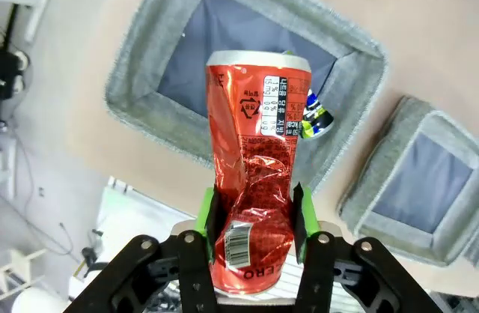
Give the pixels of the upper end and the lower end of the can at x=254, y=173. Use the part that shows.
x=260, y=51 and x=246, y=294
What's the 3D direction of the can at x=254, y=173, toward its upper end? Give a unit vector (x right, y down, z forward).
(0.04, -0.97, -0.22)
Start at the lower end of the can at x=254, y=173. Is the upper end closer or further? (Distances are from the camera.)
closer
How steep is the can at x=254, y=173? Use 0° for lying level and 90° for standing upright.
6°
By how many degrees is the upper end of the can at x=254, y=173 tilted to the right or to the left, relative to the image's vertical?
right by 3°
